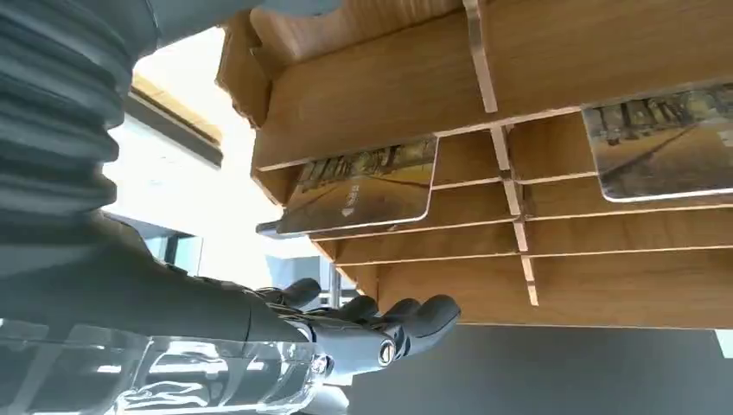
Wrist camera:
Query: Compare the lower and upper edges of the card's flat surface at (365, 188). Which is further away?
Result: the upper edge
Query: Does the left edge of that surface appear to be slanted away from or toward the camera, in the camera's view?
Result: away
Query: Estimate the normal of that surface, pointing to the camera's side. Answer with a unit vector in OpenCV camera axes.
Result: (-0.39, -0.68, -0.62)
